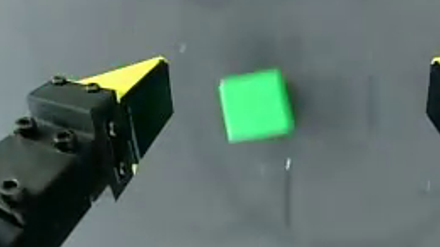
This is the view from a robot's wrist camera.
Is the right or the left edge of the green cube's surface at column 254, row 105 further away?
Left.
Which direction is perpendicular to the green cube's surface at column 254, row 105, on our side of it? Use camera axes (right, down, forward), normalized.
(-0.26, 0.00, -0.96)
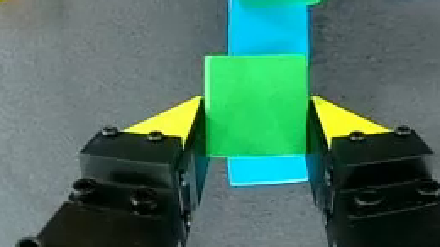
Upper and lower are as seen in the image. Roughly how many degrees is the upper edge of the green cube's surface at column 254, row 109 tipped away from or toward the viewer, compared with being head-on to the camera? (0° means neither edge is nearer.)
Toward by 7°.
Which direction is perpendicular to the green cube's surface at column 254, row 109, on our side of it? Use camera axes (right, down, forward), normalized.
(-0.12, 0.17, -0.98)
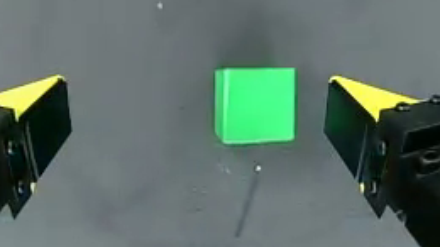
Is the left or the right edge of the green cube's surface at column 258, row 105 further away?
Right.
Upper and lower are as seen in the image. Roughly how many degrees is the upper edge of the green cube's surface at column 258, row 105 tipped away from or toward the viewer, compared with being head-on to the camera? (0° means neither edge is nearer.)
Toward by 5°.
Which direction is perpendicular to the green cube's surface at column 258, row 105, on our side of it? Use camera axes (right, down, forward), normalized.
(0.14, 0.14, -0.98)
